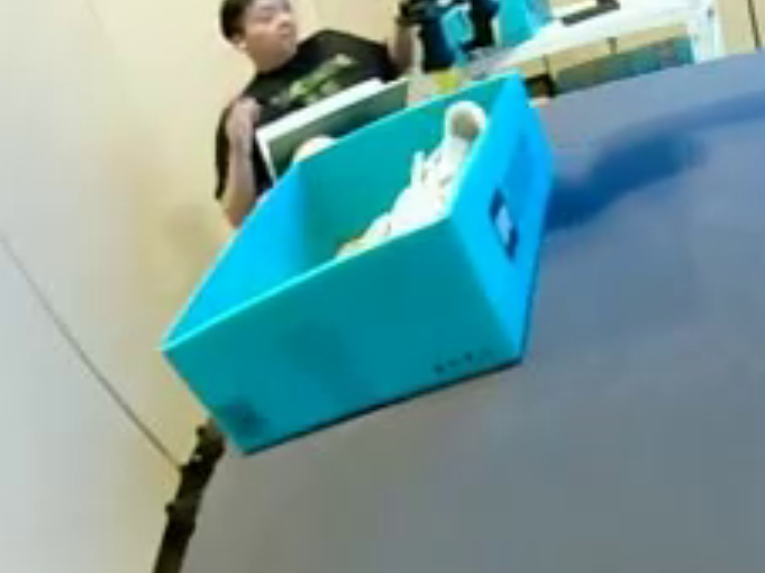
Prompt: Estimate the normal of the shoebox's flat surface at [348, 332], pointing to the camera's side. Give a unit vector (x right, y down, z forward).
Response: (-0.21, 0.57, -0.79)

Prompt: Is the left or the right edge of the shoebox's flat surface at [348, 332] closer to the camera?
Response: the right edge

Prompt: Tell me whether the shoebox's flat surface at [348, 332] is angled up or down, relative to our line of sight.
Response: down

